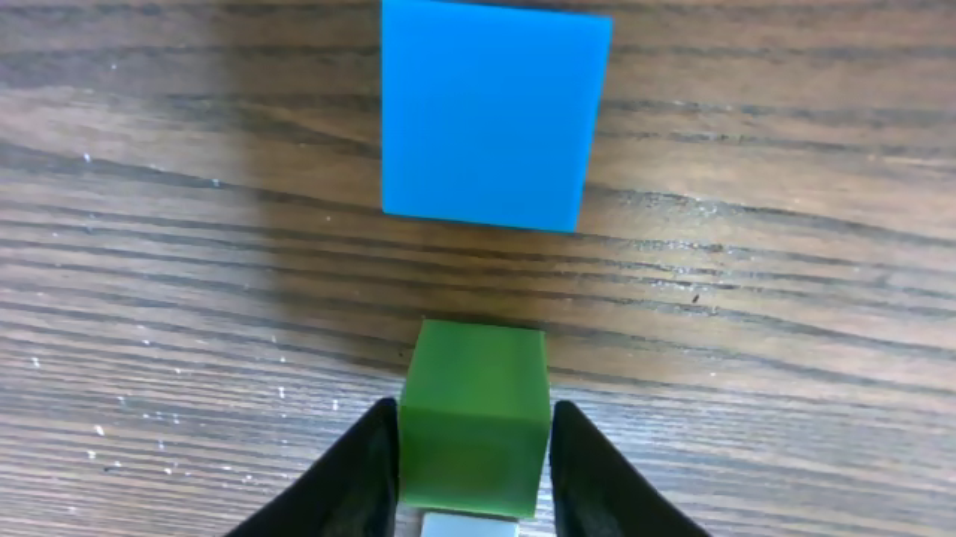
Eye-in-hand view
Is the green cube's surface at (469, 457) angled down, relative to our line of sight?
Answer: Yes.
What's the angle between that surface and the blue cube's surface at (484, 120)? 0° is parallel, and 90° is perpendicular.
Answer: 6 degrees.
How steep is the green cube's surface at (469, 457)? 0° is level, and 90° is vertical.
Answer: 6 degrees.
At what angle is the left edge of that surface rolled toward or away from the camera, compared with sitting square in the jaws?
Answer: 4 degrees away from the camera.
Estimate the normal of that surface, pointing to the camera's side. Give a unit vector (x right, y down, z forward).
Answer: x=-0.08, y=0.33, z=-0.94
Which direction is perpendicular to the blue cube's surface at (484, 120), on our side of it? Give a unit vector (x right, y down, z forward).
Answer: x=-0.08, y=0.43, z=-0.90
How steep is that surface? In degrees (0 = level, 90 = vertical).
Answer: 1 degree.
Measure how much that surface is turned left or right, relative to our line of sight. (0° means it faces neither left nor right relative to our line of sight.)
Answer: 4 degrees left.
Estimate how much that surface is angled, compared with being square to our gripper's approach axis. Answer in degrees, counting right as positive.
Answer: -4
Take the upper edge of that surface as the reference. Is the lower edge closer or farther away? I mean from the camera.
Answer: Farther away.
